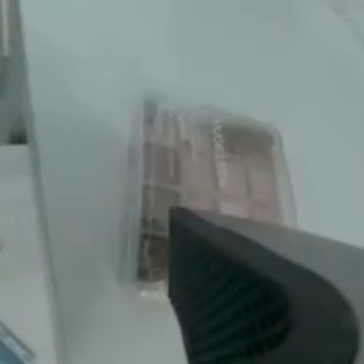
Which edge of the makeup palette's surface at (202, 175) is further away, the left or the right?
right
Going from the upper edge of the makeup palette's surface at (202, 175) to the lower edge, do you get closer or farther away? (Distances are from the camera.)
closer
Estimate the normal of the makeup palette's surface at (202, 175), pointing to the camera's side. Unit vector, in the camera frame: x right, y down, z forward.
x=0.51, y=-0.27, z=-0.82
